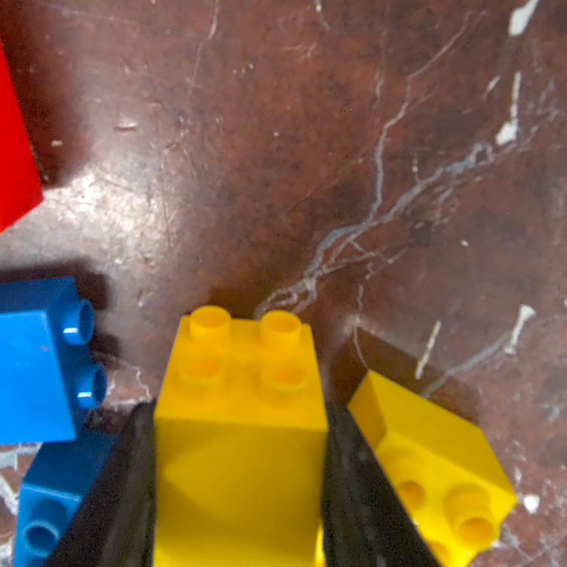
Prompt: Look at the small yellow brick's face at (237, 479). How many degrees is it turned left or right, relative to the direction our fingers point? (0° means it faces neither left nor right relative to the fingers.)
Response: Left by 3°

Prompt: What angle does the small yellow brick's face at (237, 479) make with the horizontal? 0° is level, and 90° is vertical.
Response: 5°

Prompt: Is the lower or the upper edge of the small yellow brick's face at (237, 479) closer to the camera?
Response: Upper

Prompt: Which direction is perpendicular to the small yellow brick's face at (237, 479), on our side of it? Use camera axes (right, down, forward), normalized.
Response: [0.06, 0.38, -0.92]

